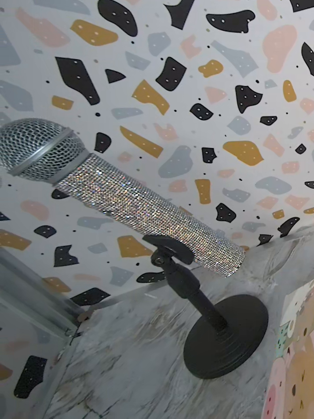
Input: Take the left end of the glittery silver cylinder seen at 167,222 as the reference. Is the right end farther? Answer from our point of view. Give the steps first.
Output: Ends: right 241,262; left 71,171
Axis, left to right (right, down, forward): [0.80, 0.57, 0.22]
Result: Yes
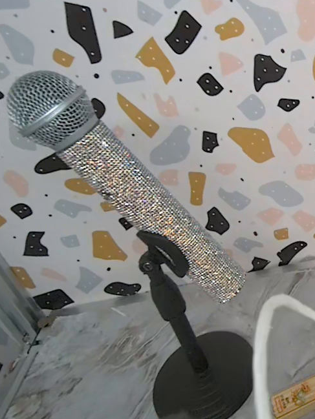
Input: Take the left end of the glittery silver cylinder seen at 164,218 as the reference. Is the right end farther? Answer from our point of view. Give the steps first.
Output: Ends: right 240,289; left 77,136
Axis, left to right (right, down, forward): [0.68, 0.68, 0.27]
Result: Yes
